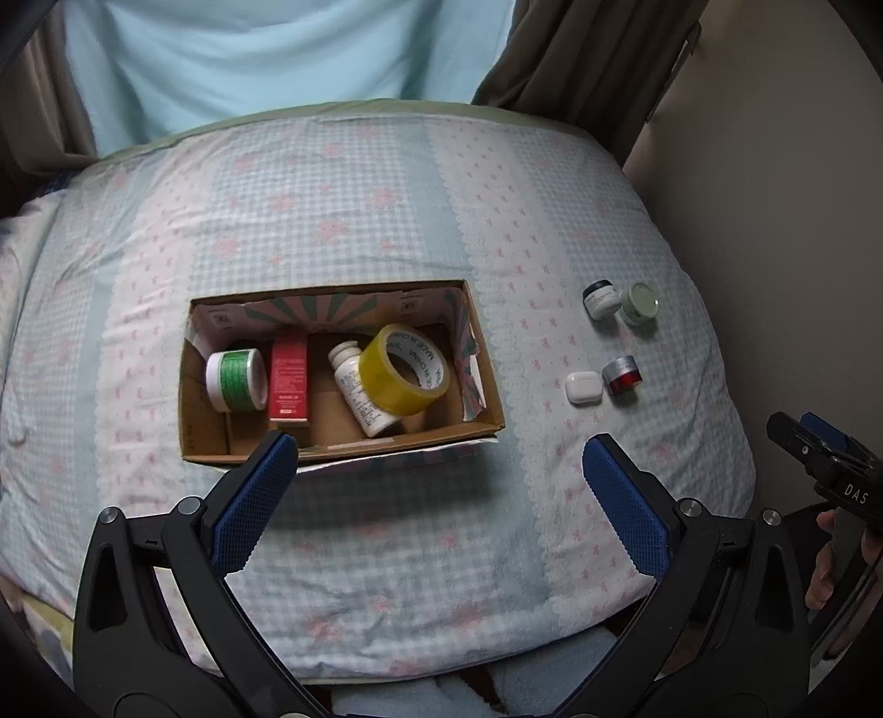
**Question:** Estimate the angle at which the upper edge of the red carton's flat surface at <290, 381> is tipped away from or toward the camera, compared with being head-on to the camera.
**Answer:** 18° away

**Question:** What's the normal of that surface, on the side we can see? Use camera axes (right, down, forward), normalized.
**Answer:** (0.27, -0.37, -0.89)

